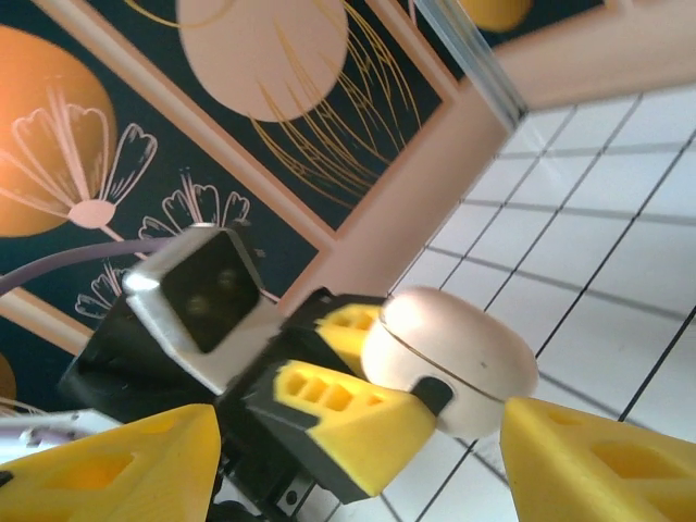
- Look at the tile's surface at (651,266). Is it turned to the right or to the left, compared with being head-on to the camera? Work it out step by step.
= Normal (right, down, forward): x=-0.68, y=-0.61, z=-0.41
Result: Left.
